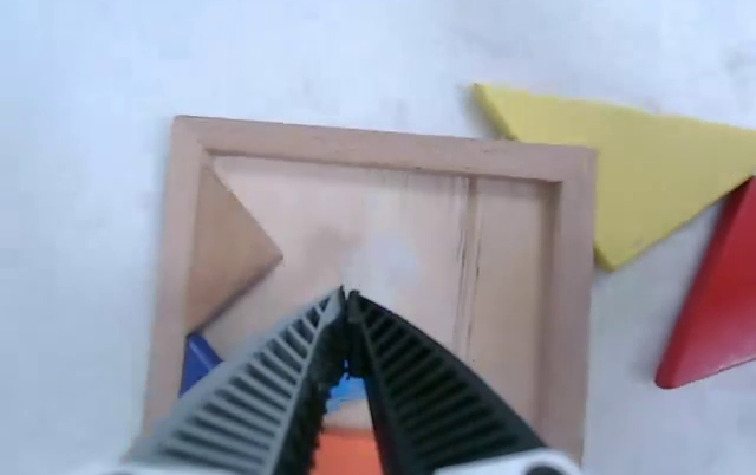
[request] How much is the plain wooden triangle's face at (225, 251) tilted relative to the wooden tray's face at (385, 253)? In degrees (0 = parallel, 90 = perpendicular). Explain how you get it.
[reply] Normal (right, down, forward): x=-0.05, y=-0.05, z=-1.00
Other normal: x=-0.07, y=-0.02, z=-1.00
Result: 1 deg
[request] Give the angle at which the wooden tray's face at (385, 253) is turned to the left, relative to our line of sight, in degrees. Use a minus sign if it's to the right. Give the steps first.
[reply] Normal (right, down, forward): x=-0.07, y=-0.02, z=-1.00
Result: 3
